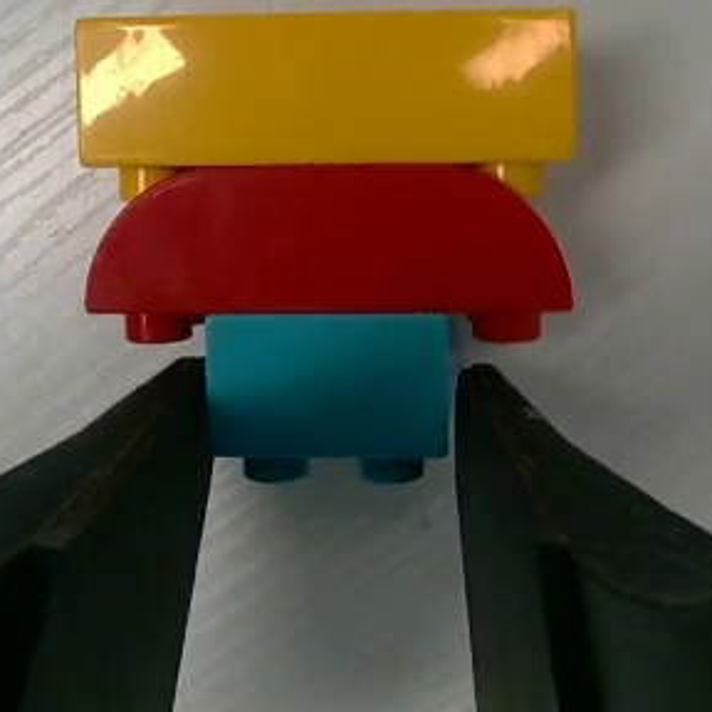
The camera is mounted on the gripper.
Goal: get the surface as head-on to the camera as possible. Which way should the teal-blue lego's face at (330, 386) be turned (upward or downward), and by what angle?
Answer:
Turn it up by 17 degrees
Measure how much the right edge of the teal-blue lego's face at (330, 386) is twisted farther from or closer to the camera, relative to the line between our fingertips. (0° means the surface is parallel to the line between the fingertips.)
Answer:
Closer by 3 degrees
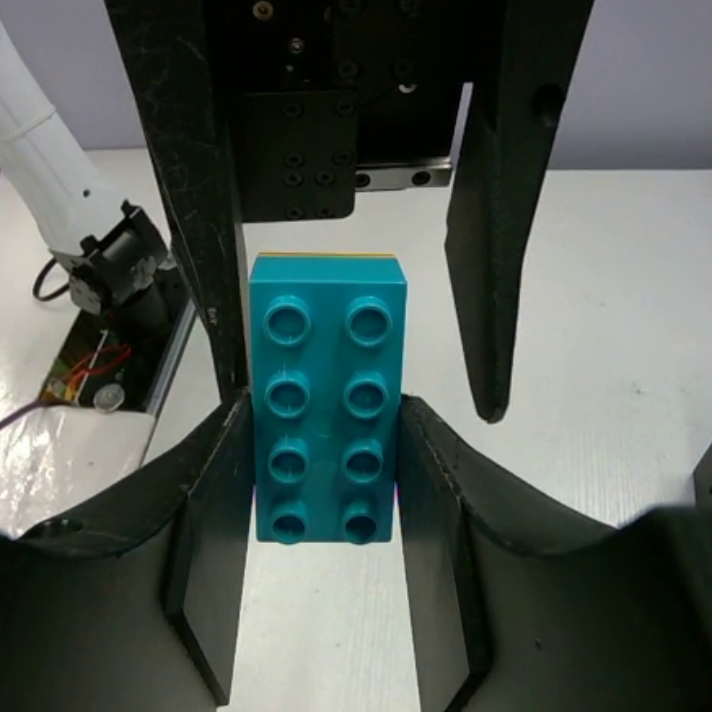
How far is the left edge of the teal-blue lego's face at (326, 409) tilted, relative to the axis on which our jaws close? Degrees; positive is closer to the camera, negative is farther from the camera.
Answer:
1
